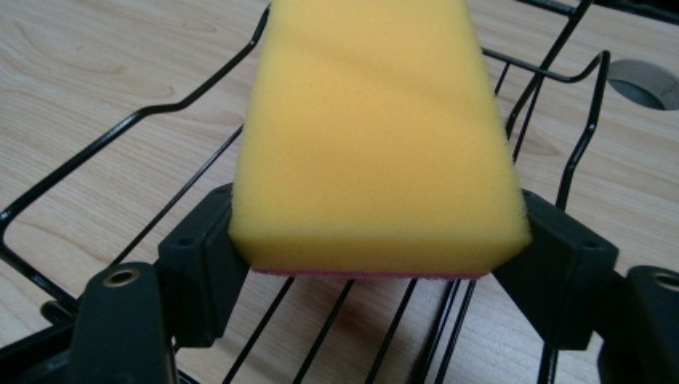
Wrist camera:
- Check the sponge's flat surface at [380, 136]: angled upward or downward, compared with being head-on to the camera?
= Up.
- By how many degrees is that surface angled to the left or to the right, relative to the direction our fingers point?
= 0°.
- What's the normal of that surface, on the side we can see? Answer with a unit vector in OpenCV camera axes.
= x=0.01, y=-0.45, z=-0.89
